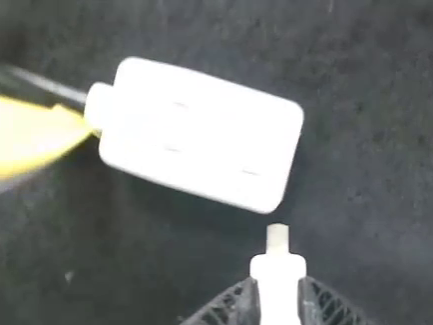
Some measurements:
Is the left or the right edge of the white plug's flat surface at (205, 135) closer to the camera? Right.
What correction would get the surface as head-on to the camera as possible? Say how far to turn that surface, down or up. Turn it up by 1 degree.
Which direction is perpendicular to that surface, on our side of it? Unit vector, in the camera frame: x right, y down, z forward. x=-0.25, y=0.07, z=-0.97
